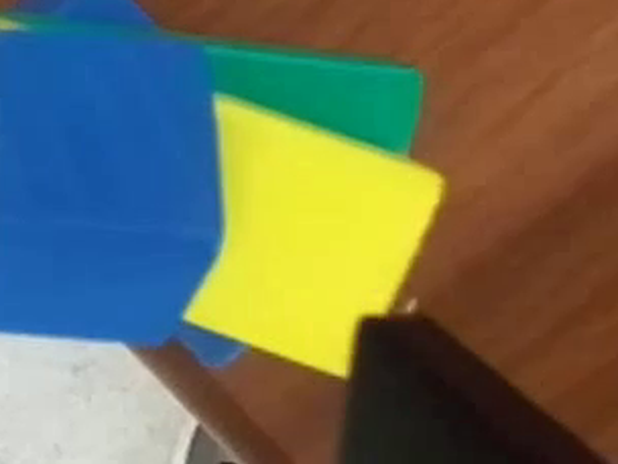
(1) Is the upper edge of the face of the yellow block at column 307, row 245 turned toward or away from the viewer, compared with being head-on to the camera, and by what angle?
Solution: Toward by 18°.
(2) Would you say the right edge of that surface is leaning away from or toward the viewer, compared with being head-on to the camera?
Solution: Away.
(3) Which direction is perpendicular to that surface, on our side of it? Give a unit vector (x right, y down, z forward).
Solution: [0.19, 0.30, -0.93]
